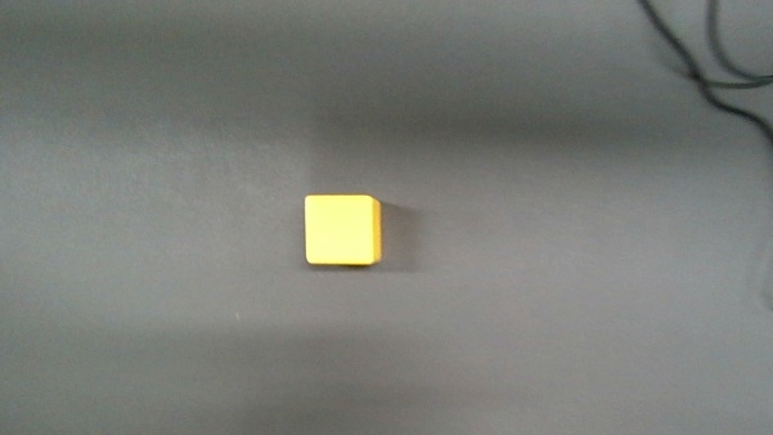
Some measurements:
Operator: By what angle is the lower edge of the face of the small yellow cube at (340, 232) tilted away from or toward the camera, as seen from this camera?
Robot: toward by 3 deg
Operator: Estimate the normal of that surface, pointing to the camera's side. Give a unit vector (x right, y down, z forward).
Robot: (-0.07, -0.08, -0.99)
